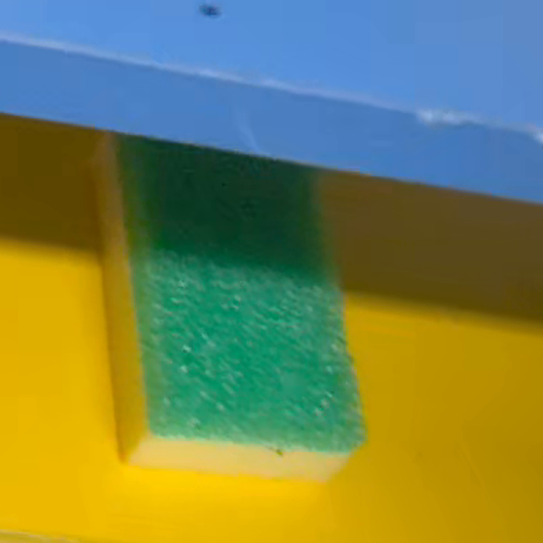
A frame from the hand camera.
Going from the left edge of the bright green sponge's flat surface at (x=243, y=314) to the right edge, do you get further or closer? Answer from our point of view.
further
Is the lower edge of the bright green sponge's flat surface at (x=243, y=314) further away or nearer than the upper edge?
nearer
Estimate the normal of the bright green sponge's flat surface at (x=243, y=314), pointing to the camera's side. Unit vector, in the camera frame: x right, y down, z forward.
(0.52, -0.61, -0.60)
